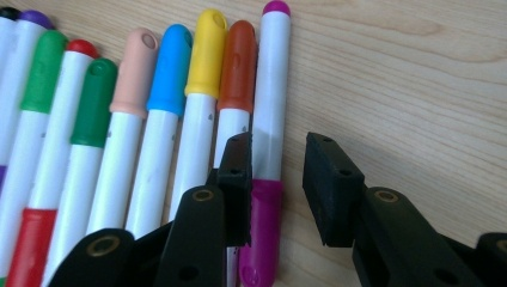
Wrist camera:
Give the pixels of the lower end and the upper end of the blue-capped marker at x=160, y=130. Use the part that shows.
x=139, y=237 and x=182, y=25

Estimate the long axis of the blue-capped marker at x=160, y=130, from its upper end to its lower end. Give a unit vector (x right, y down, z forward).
[-0.15, 0.98, -0.12]

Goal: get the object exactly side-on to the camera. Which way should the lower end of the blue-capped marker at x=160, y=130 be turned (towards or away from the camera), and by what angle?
turn it 7° away from the camera

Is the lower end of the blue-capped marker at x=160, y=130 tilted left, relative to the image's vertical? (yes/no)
yes

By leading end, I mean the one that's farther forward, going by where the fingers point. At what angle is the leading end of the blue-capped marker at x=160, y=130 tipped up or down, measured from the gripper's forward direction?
65° up

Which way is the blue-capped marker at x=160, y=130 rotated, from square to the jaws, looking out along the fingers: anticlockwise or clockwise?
clockwise

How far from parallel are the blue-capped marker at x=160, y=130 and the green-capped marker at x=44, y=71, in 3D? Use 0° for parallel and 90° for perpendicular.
3°

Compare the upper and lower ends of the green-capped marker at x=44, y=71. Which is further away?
upper

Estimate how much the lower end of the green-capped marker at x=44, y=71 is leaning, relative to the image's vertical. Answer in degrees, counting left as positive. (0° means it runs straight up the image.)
14

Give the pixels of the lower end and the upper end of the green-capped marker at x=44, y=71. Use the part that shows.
x=34, y=112 and x=54, y=30

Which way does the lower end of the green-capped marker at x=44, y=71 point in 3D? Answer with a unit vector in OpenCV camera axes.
[-0.11, 0.98, -0.15]

